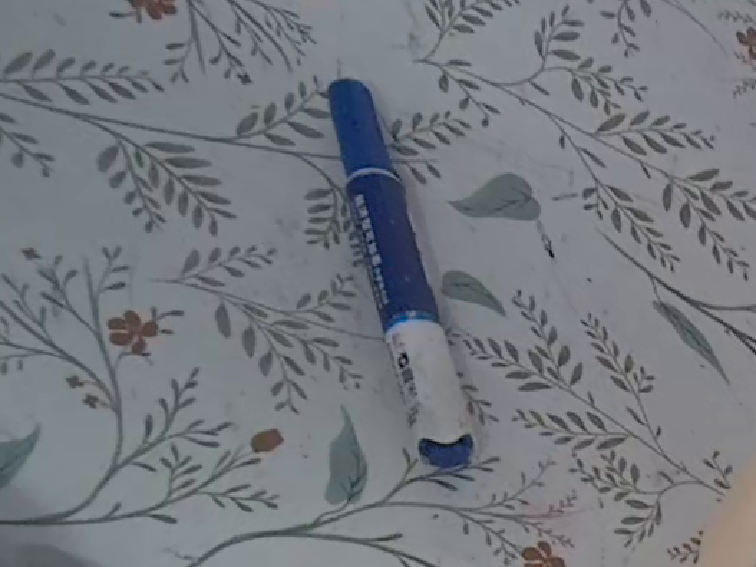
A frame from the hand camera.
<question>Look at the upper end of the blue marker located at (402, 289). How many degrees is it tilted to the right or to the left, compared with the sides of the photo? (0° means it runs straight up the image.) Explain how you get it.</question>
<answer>Ends: upper (340, 80); lower (455, 469)
Result: To the left by 17°</answer>
